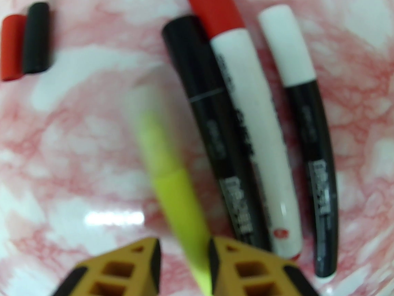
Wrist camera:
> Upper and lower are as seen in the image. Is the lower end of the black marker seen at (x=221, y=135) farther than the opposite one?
yes
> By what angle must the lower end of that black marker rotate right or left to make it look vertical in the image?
turn it left by 19°
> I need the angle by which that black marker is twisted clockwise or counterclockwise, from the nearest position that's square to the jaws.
counterclockwise by 21°
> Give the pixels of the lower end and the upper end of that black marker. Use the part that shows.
(x=257, y=254) and (x=177, y=18)
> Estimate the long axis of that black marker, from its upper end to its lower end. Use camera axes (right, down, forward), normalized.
(0.33, 0.93, 0.16)
